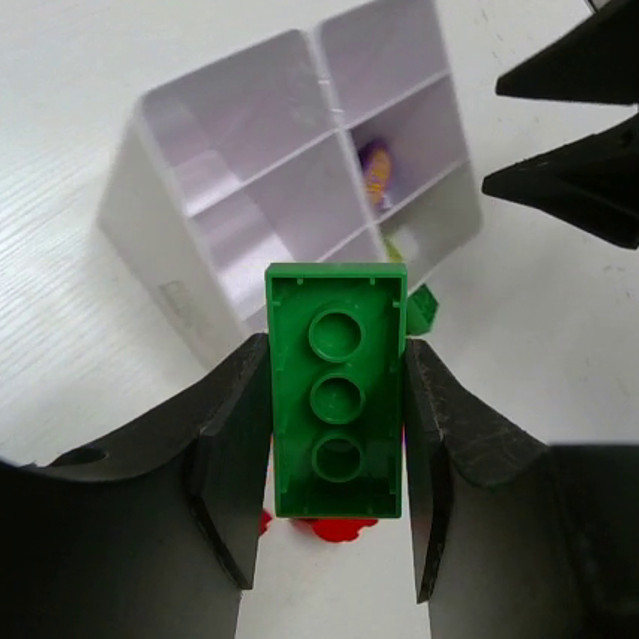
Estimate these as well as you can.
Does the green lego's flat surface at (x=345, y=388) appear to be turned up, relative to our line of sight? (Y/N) N
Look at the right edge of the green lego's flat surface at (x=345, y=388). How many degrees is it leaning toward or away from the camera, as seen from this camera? Toward the camera by 3°
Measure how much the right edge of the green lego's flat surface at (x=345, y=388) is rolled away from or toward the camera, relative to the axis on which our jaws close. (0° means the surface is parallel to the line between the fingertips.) Toward the camera by 1°
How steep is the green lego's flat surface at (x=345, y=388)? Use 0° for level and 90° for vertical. 41°
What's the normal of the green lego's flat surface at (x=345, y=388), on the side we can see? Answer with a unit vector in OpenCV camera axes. x=-0.09, y=0.27, z=-0.96
